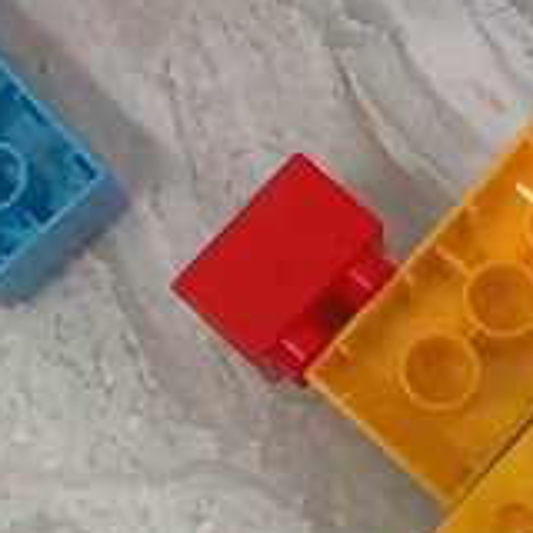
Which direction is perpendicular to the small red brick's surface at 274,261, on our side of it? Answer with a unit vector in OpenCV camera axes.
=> (-0.08, -0.18, -0.98)
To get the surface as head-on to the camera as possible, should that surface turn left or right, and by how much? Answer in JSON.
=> {"turn": "right", "degrees": 4}
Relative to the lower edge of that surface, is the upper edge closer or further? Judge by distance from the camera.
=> further
